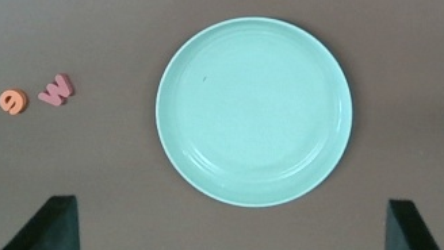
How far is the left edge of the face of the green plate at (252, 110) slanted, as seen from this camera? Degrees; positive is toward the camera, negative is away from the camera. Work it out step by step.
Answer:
Normal (right, down, forward): x=-0.14, y=0.31, z=-0.94
Result: -5
